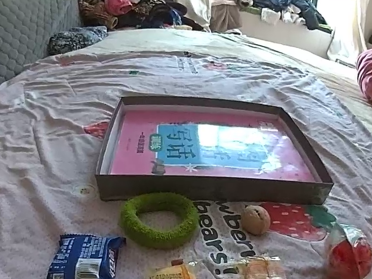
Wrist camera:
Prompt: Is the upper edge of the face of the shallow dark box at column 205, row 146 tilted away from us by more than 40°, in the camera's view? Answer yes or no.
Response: Yes

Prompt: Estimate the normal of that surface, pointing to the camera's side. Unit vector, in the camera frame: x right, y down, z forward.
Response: (0.07, -0.84, -0.53)

